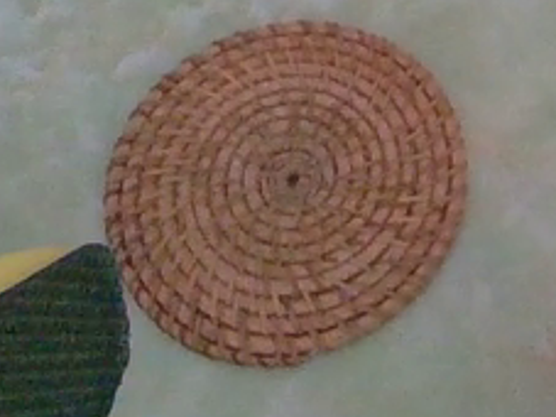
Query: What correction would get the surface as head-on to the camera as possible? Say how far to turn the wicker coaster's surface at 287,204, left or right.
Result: Turn it right by 8°.
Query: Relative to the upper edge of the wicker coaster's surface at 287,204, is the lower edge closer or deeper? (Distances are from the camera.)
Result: Closer.
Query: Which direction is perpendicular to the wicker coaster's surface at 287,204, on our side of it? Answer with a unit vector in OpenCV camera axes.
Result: (-0.15, -0.32, -0.94)
